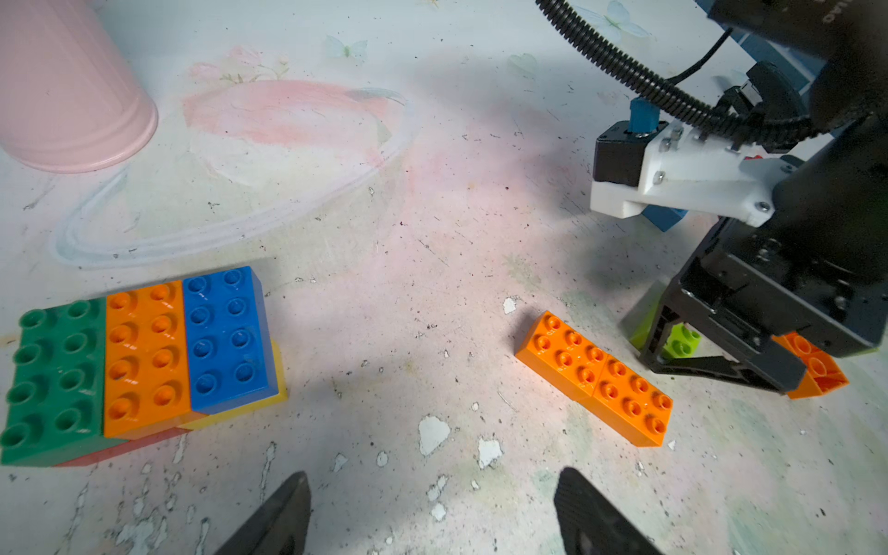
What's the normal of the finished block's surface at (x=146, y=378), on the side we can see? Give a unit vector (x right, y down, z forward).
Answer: x=0.18, y=-0.46, z=-0.87
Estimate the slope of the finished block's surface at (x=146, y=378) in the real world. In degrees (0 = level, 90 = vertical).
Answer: 1 degree
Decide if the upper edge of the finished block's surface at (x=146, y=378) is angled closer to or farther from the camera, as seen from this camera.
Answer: farther from the camera
